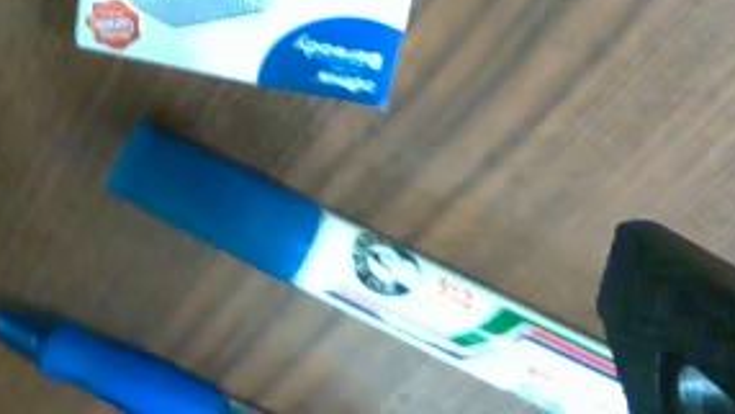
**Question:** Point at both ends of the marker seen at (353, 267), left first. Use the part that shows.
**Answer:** (123, 151) and (627, 406)

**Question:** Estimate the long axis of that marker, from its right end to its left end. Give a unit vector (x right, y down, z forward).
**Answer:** [-0.88, -0.41, -0.24]

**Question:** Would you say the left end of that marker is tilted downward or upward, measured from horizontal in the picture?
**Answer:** Up

